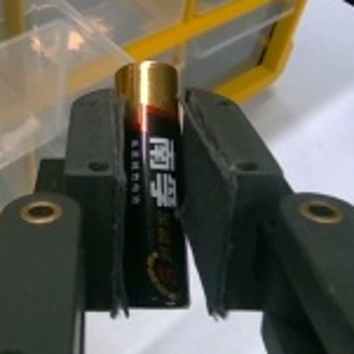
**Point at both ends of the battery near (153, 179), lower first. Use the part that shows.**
(158, 306) and (148, 61)

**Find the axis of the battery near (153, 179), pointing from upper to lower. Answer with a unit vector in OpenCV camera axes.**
(0.04, 1.00, 0.01)

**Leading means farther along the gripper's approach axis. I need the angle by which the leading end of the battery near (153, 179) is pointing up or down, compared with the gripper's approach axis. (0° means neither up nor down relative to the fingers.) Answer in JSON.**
{"direction": "up", "degrees": 64}

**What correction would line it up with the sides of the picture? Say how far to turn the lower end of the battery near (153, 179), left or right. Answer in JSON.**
{"turn": "left", "degrees": 2}

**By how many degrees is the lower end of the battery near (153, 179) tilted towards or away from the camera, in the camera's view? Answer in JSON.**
{"direction": "away", "degrees": 1}

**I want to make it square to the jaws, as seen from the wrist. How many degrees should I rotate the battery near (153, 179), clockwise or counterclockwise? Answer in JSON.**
{"turn": "clockwise", "degrees": 2}

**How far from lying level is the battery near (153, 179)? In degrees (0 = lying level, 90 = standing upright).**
37 deg

